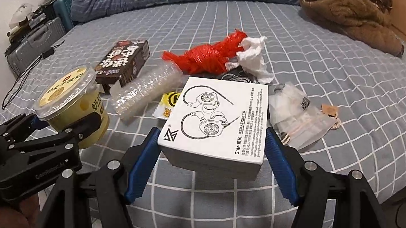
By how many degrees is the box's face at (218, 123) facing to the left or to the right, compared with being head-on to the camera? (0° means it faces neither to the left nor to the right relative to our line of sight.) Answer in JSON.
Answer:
{"direction": "left", "degrees": 4}
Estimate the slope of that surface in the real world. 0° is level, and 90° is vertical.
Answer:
5 degrees
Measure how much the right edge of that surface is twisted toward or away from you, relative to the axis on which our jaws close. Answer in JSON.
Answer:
{"direction": "toward", "degrees": 5}
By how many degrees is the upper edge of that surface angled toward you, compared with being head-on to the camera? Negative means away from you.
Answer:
-33
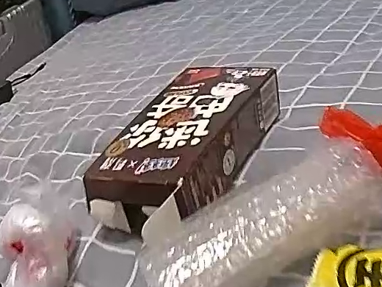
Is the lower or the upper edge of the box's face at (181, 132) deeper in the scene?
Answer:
the upper edge
